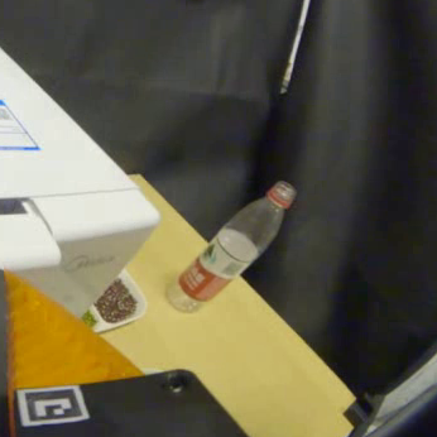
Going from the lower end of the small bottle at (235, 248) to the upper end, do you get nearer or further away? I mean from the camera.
nearer
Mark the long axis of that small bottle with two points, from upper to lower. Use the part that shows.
(289, 185) and (174, 306)
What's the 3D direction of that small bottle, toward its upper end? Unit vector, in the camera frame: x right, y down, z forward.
(0.56, -0.73, -0.39)
